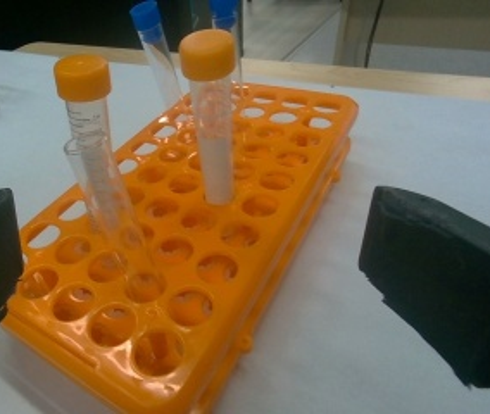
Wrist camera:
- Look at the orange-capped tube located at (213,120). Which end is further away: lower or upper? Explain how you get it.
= Ends: upper (205,29); lower (222,204)
Axis, lower to upper (right, down, forward): [-0.01, -0.63, -0.78]
Result: The lower end.
